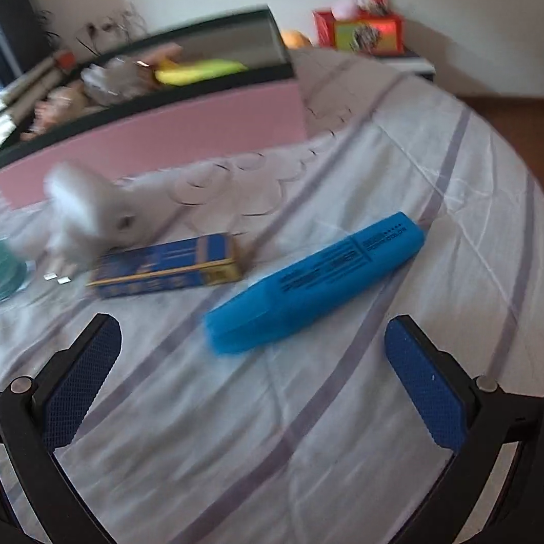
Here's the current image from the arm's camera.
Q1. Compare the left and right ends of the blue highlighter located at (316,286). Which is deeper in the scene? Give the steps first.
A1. Ends: right (418,223); left (209,341)
Axis, left to right (right, down, forward): x=0.88, y=-0.46, z=0.13
Result: the right end

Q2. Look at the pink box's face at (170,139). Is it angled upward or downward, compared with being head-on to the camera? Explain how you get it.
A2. Normal (right, down, forward): x=0.05, y=0.83, z=-0.55
Result: downward

